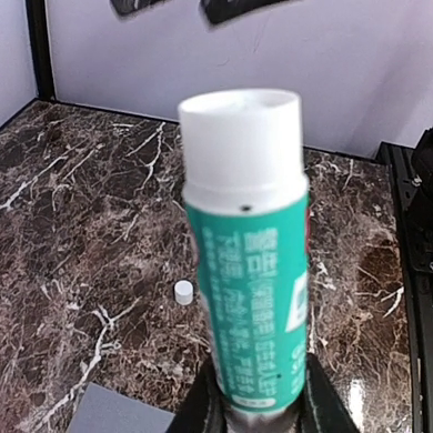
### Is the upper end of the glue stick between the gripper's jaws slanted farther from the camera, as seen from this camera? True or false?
False

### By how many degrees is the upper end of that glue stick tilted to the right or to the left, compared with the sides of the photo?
4 degrees to the left

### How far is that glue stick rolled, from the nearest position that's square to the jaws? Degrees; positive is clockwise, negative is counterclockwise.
-2

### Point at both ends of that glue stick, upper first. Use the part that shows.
(242,89) and (263,431)

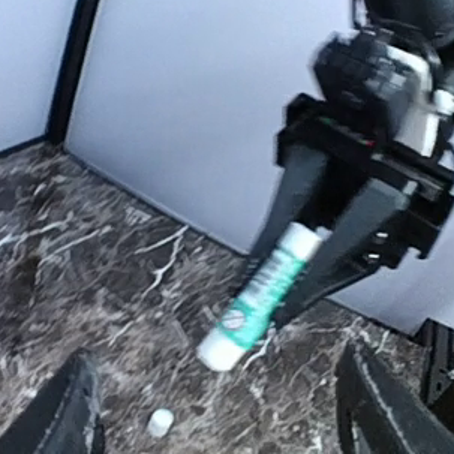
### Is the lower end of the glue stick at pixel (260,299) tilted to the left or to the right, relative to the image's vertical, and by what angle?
35 degrees to the left

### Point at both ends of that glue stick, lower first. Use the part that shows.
(210,368) and (308,228)

